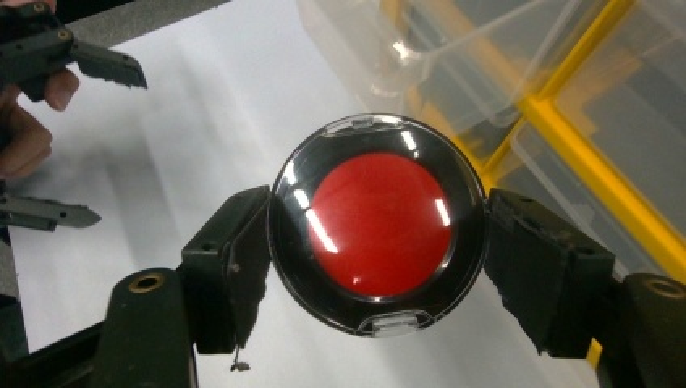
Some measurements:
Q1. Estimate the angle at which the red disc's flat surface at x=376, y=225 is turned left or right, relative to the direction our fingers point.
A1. 1° left

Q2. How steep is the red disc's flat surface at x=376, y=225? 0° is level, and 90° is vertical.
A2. 18°

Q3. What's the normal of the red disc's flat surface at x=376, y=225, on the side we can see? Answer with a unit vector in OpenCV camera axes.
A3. [-0.01, -0.06, -1.00]

